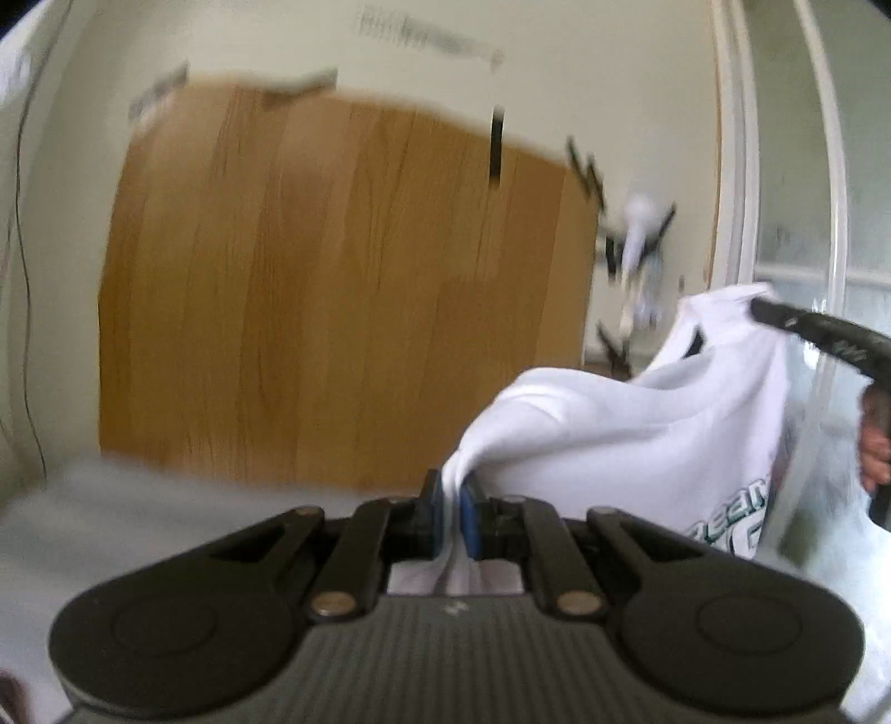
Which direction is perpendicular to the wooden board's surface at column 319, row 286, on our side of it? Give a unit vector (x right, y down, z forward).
x=0.36, y=0.18, z=-0.92
